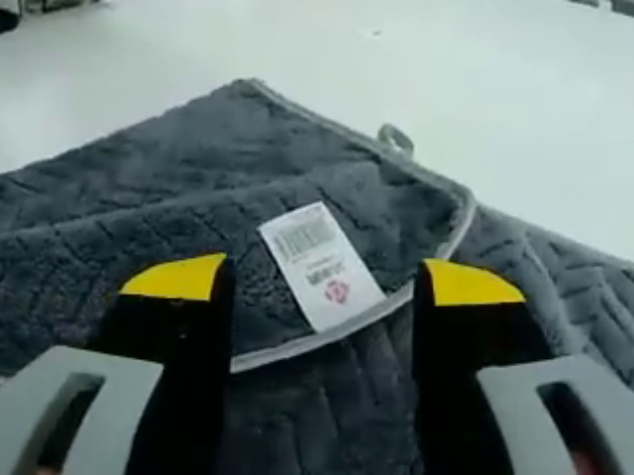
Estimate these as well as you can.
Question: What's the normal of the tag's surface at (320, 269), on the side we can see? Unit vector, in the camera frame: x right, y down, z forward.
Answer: (0.03, -0.67, -0.75)

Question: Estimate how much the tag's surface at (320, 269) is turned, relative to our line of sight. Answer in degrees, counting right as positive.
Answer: 2

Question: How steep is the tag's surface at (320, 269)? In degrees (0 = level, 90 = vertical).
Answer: 4°

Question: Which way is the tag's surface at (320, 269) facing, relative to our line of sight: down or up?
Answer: up

